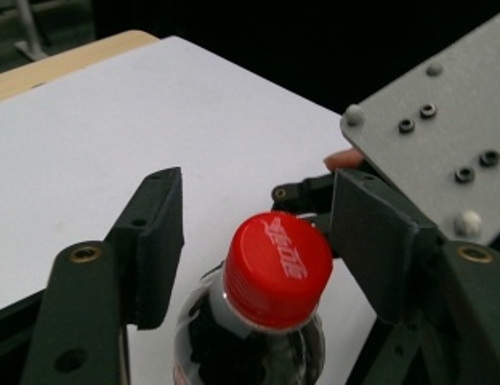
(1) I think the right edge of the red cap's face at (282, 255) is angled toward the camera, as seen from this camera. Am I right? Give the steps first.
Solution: Normal (right, down, forward): [0.20, -0.64, -0.74]
Result: No.
